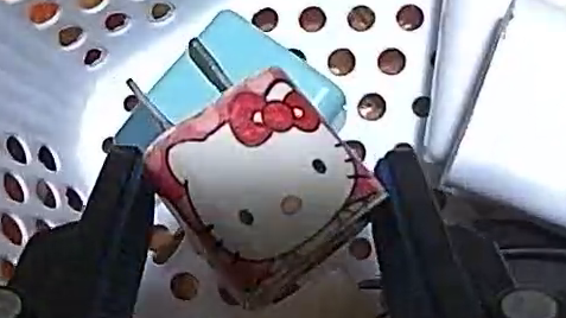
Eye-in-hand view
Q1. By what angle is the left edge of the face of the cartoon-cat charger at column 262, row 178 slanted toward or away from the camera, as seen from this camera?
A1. 1 degree toward.

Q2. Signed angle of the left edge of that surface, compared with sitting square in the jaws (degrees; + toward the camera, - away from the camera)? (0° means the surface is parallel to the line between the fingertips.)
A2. 0

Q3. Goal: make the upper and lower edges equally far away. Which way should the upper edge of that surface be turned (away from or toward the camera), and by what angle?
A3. Turn it 15 degrees toward the camera.

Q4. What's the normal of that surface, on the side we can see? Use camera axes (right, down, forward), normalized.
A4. (0.04, -0.28, -0.96)

